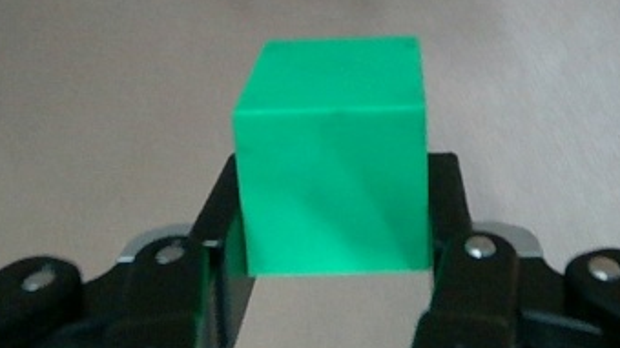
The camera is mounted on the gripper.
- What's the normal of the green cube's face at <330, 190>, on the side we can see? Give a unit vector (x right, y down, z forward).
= x=-0.15, y=0.40, z=-0.90
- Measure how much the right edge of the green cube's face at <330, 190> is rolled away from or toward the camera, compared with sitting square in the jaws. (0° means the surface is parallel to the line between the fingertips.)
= 3° toward
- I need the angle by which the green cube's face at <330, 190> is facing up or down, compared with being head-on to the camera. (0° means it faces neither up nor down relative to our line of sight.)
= 25° down
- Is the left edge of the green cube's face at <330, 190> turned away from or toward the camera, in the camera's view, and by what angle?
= 8° away
